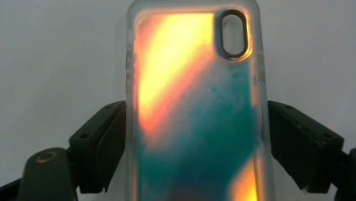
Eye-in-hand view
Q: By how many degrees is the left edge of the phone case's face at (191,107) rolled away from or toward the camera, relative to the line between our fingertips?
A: 0 degrees
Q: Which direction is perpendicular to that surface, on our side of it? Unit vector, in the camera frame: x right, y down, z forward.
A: [0.01, -0.13, -0.99]
